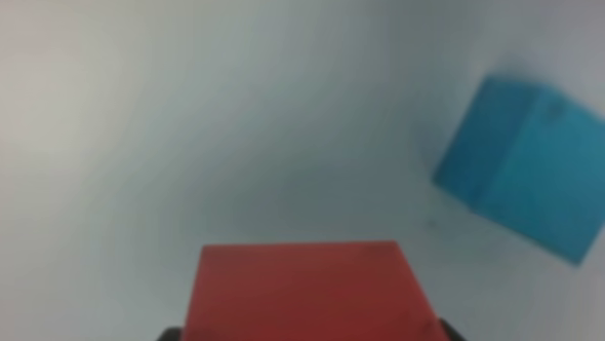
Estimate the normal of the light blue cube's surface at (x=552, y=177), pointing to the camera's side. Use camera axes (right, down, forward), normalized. x=0.15, y=0.21, z=-0.97
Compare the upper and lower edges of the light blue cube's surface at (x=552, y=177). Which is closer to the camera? the upper edge
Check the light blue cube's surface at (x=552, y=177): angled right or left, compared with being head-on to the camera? right
